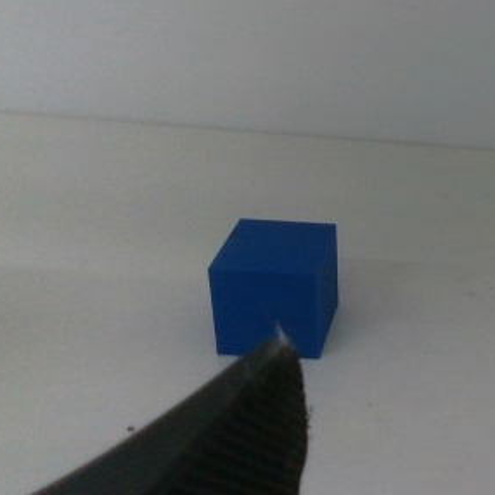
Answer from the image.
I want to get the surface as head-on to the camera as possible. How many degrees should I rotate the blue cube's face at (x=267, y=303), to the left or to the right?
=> turn it to the right by 16 deg
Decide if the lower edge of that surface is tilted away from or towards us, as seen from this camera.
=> away from us
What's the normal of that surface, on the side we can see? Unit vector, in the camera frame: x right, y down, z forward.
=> (-0.25, 0.53, -0.81)
